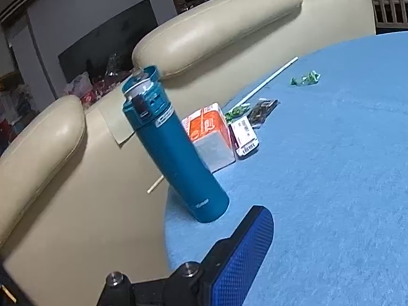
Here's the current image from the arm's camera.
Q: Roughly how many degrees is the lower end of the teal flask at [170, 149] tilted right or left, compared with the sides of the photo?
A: right by 32 degrees
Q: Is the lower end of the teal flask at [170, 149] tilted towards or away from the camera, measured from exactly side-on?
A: away
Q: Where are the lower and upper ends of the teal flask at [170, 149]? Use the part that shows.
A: [218, 218] and [130, 75]
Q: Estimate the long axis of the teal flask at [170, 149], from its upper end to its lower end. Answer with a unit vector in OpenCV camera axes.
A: x=0.49, y=0.77, z=0.41
